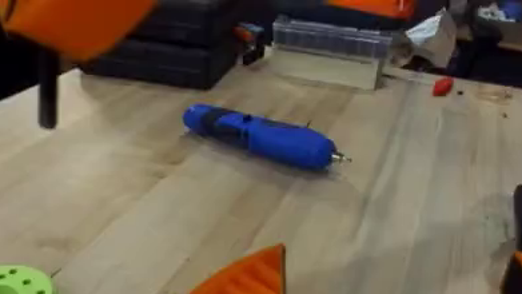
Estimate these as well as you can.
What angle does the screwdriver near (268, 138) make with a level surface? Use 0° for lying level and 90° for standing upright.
0 degrees

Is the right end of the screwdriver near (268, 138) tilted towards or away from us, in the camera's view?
Towards us

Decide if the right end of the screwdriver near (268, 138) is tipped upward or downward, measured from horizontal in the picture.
Downward

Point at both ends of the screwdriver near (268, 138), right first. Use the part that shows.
(349, 163) and (184, 112)

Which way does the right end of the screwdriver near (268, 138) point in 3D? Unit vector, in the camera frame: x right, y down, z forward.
x=0.85, y=0.26, z=-0.46

